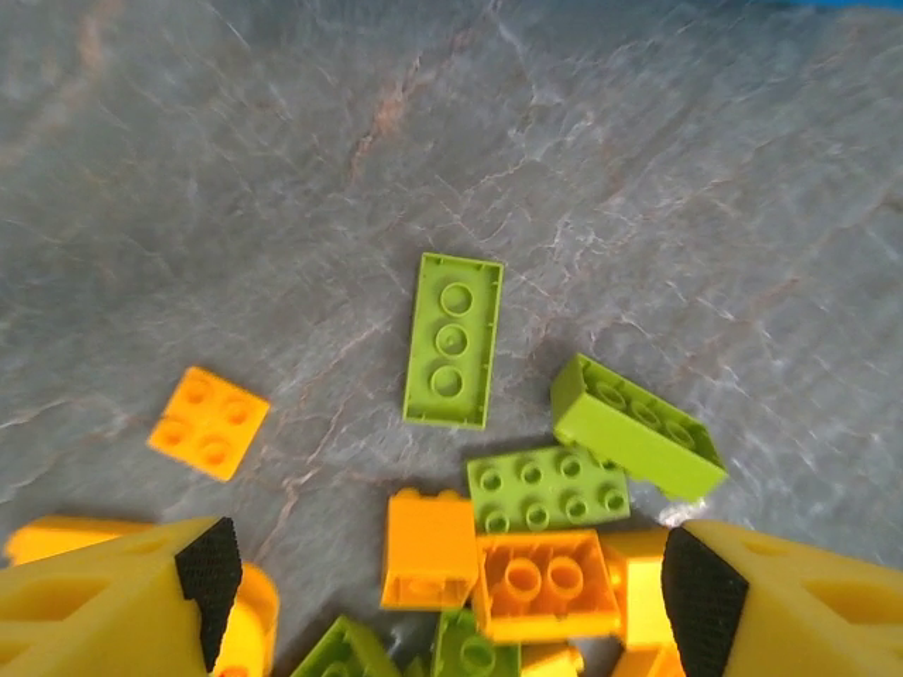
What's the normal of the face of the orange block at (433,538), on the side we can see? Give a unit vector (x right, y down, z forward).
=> (0.17, -0.72, -0.67)
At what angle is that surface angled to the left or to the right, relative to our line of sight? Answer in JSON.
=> {"direction": "right", "degrees": 9}
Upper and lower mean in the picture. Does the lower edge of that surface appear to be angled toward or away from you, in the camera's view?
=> Toward.
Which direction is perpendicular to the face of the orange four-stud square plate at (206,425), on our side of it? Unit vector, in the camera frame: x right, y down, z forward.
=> (0.17, -0.05, -0.98)
